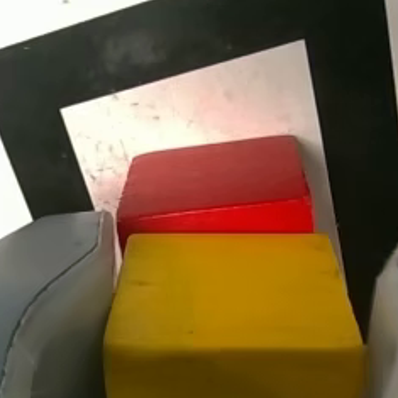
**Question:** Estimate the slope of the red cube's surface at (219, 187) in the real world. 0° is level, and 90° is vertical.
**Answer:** 89°

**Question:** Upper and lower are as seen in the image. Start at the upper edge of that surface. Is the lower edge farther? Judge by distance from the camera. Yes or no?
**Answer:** no

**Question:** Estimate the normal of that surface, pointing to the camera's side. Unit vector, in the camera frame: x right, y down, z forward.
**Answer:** x=-0.11, y=-0.91, z=-0.40

